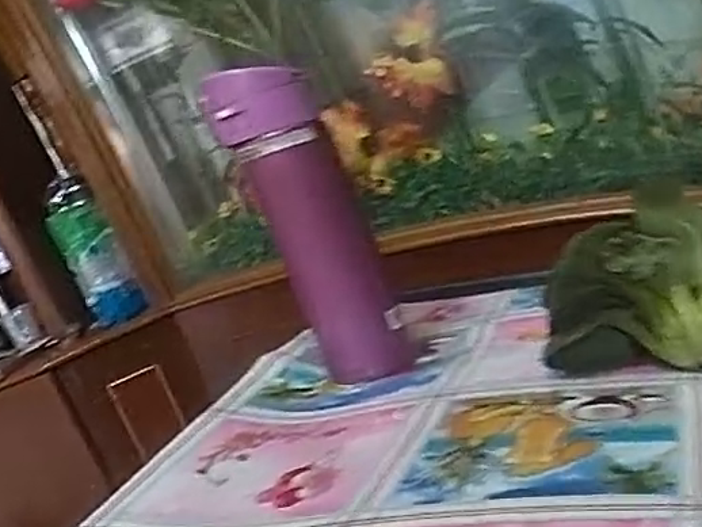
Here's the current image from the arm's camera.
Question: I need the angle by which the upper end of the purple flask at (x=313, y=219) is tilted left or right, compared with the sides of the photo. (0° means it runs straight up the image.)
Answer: left by 23°

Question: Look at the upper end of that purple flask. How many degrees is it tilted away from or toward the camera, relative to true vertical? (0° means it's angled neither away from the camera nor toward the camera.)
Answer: 0°

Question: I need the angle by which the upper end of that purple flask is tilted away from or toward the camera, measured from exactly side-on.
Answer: toward by 4°

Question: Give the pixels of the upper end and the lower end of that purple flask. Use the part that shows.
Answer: (x=240, y=64) and (x=376, y=380)

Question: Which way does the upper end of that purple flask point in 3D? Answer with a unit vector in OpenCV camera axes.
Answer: (-0.32, -0.94, -0.13)

